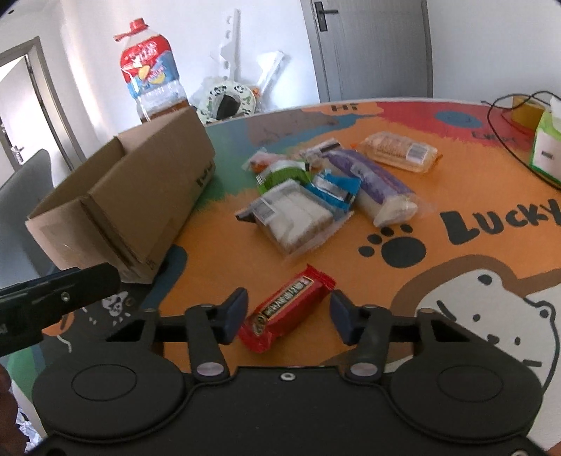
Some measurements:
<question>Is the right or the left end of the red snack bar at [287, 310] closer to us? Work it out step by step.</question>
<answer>Ends: right [328, 273]; left [244, 345]
Axis, left to right (right, down, forward): (0.73, -0.50, 0.47)
Result: Left.</answer>
